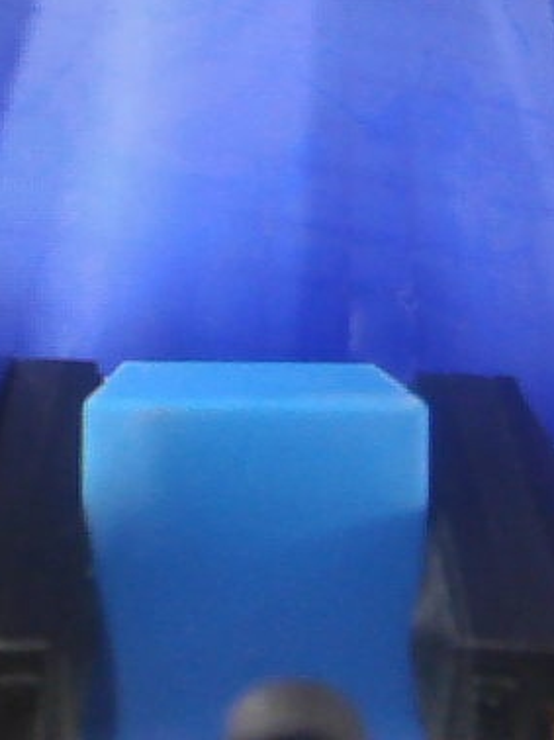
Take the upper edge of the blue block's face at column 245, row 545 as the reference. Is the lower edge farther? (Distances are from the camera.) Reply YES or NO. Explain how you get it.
Normal (right, down, forward): [0.13, 0.23, -0.96]
Result: YES
